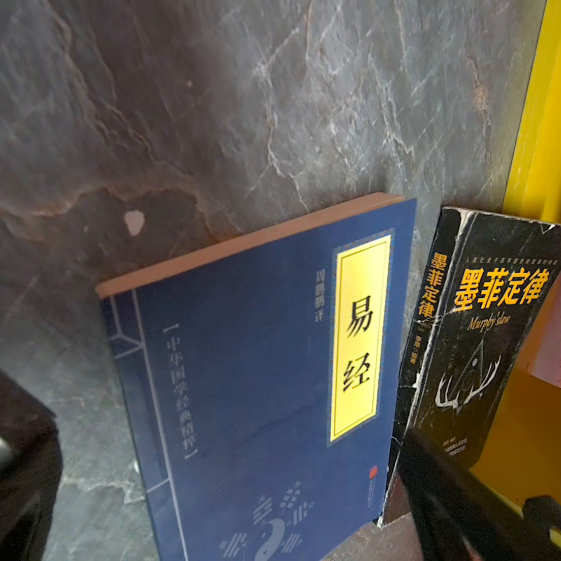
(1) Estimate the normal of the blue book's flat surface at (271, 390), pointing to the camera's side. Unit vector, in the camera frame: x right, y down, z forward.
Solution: (0.63, 0.33, -0.70)
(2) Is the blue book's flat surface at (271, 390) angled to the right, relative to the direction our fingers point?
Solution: Yes.
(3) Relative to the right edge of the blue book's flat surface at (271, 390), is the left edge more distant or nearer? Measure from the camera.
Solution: Nearer.
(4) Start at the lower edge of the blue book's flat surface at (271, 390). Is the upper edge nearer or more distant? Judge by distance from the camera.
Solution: Nearer.
